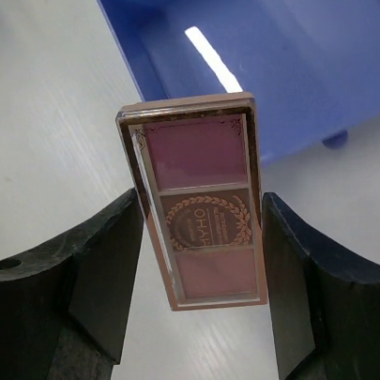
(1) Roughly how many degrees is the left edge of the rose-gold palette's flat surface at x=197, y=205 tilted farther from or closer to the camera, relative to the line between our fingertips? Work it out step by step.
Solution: Normal (right, down, forward): [-0.04, 0.59, -0.81]
Line between the fingertips: [1.00, 0.01, -0.08]
Result: Closer to the camera by 2 degrees.
